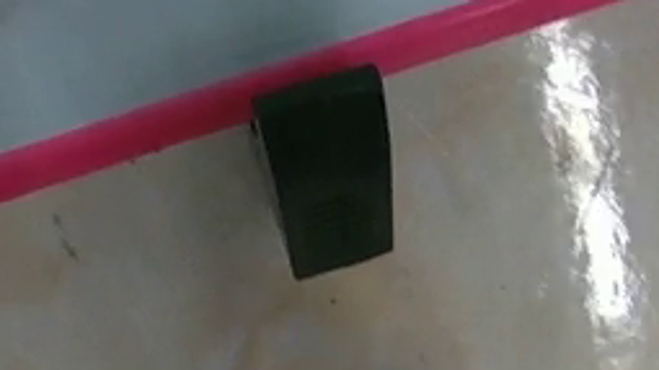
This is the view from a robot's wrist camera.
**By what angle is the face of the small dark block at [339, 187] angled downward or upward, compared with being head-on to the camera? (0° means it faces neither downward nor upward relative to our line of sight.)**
Downward by 44 degrees.

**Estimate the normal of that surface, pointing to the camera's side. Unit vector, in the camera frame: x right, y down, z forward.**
(0.22, 0.67, -0.71)

